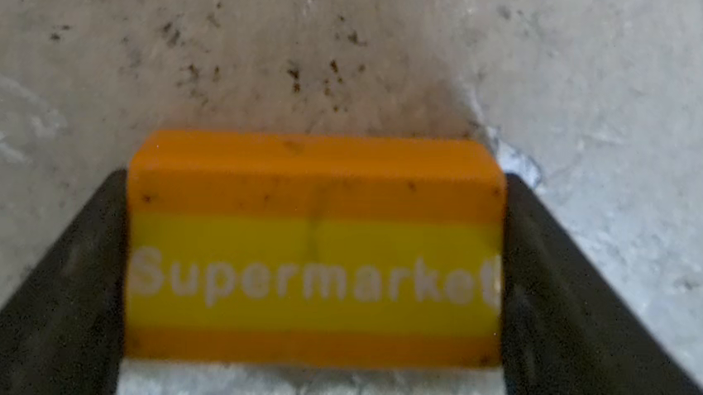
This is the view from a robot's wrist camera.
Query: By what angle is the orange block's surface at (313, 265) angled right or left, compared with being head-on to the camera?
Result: 0 deg
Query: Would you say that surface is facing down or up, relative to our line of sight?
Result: down
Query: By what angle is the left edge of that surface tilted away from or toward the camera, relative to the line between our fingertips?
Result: 0 deg
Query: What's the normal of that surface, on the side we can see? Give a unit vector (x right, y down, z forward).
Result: (0.06, 0.32, -0.95)
